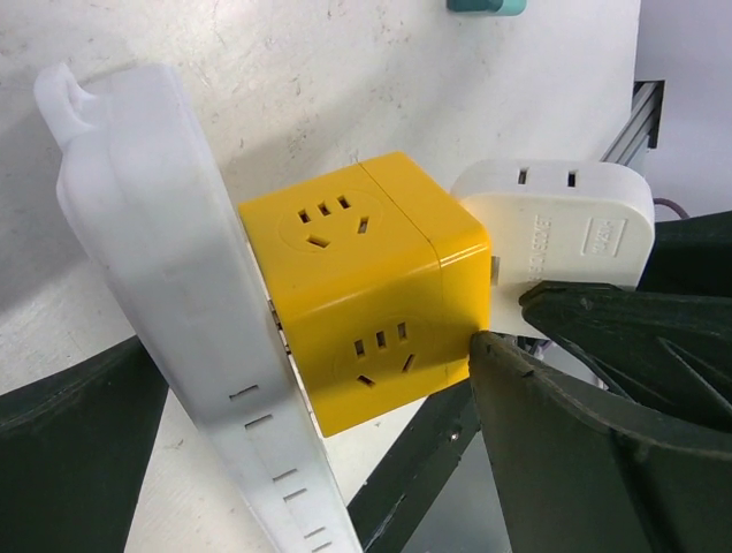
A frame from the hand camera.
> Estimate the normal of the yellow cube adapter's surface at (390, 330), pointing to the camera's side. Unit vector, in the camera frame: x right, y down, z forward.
(0.34, 0.55, -0.76)
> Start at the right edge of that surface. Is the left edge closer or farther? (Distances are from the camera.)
closer
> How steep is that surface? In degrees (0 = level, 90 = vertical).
29 deg
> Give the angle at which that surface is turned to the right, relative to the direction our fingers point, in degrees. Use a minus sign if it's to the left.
19
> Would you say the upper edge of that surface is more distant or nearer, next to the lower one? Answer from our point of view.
nearer
